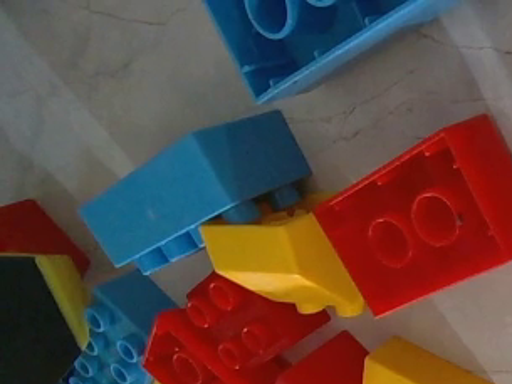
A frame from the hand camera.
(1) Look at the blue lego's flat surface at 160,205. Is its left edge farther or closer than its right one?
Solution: Farther.
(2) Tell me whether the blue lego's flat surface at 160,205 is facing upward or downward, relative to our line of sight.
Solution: Downward.
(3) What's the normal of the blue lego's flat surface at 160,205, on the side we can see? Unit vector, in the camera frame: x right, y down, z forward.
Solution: (-0.70, 0.29, -0.65)
